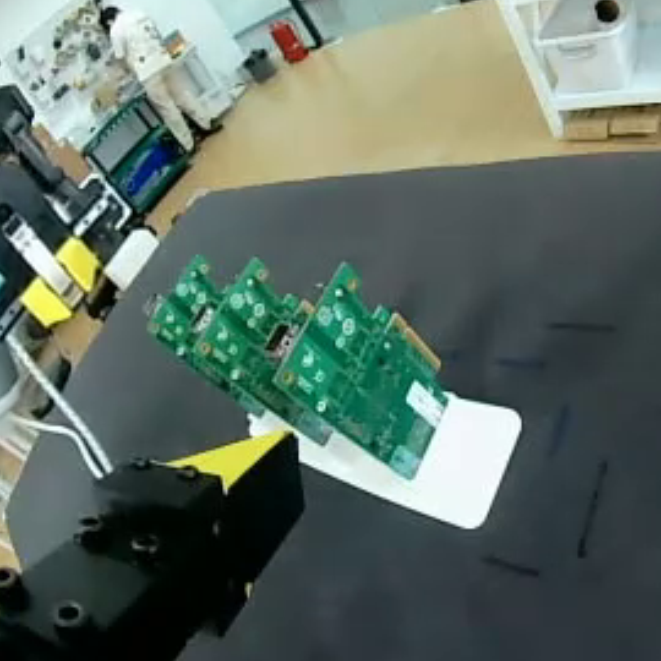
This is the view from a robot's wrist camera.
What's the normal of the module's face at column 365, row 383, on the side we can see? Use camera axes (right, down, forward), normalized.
x=0.66, y=0.12, z=-0.74
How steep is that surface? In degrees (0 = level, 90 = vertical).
90 degrees.
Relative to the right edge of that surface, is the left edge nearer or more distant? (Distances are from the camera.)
Nearer.
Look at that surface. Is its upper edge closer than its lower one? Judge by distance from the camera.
Yep.
